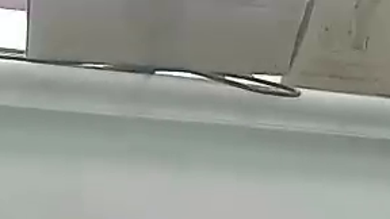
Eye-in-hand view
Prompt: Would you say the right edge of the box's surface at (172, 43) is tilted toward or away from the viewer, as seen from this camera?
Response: Away from the viewer

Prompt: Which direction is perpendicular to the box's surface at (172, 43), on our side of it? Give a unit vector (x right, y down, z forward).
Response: x=0.19, y=0.22, z=-0.96

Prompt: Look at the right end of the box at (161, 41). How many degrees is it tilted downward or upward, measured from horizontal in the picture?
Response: 1° downward

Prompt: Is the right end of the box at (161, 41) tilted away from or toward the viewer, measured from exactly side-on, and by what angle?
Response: 9° away from the viewer

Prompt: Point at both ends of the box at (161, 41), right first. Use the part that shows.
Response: (305, 44) and (28, 38)

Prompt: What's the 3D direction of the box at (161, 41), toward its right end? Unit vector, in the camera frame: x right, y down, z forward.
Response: x=0.98, y=0.06, z=0.21

